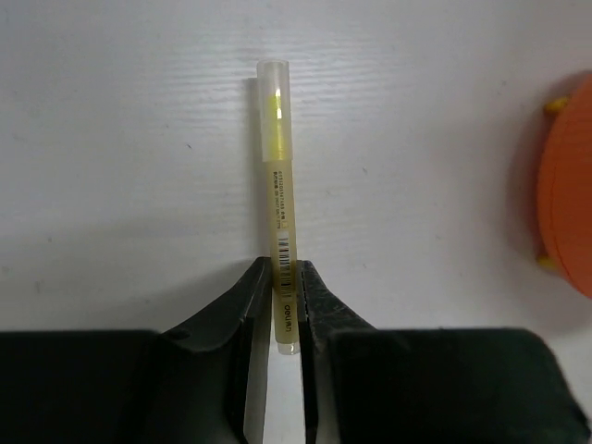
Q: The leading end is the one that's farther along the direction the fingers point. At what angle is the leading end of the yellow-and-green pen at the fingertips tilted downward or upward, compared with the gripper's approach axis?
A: Up by 46°.
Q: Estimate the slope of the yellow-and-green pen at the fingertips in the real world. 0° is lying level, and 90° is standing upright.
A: 2°.
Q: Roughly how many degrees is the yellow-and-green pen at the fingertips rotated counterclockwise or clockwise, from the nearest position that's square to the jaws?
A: CCW by 3°.
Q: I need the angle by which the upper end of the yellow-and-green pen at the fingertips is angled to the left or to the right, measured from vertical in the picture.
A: Left by 3°.
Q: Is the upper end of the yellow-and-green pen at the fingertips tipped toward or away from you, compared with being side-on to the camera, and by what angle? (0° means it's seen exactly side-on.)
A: Toward by 5°.
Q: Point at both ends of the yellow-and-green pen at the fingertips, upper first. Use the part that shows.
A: <273, 60> and <288, 354>
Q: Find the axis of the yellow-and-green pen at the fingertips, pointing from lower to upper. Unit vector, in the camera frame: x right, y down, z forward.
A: x=-0.05, y=-0.99, z=-0.10
